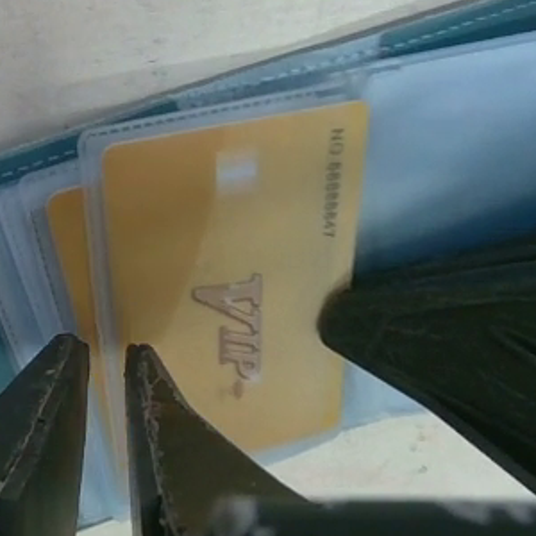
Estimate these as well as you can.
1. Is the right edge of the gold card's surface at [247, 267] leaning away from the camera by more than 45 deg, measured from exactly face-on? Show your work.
Normal (right, down, forward): x=0.38, y=0.48, z=-0.80
Result: nope
